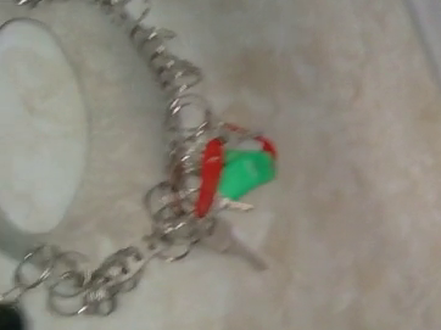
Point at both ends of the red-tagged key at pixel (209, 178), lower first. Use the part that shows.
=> (202, 217) and (216, 138)
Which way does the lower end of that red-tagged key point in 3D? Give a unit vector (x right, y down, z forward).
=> (-0.17, 0.93, 0.31)
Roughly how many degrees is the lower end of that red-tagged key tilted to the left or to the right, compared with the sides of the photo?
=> To the left by 10 deg
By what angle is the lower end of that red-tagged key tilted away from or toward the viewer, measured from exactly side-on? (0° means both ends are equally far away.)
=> Away from the viewer by 20 deg
